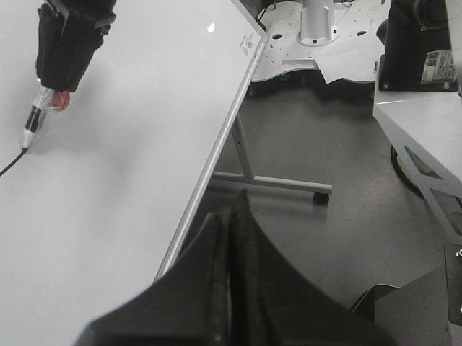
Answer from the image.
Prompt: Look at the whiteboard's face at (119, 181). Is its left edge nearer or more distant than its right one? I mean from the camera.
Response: Nearer.

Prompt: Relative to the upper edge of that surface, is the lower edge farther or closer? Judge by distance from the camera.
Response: Closer.

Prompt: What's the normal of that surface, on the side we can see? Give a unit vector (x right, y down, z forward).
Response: (0.70, -0.21, -0.69)

